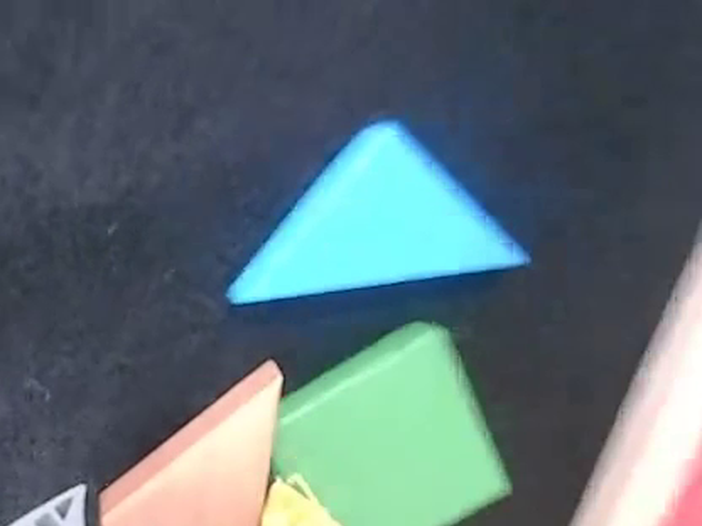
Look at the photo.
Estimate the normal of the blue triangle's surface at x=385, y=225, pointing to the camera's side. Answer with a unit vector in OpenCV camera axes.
x=0.37, y=0.10, z=-0.92
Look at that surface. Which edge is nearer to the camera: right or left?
Left.
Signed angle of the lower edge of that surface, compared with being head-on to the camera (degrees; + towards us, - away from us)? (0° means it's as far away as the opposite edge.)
-4
